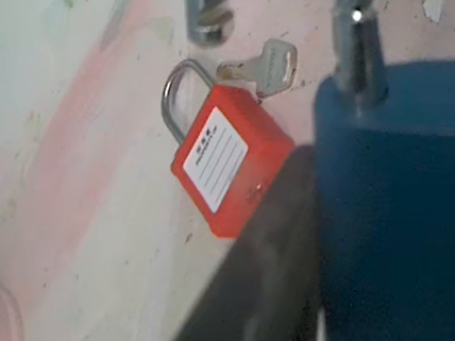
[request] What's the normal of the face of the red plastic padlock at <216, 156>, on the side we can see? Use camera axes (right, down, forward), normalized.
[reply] x=-0.74, y=-0.12, z=-0.67
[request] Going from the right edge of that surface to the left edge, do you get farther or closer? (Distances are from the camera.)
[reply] farther
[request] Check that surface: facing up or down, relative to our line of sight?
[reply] up
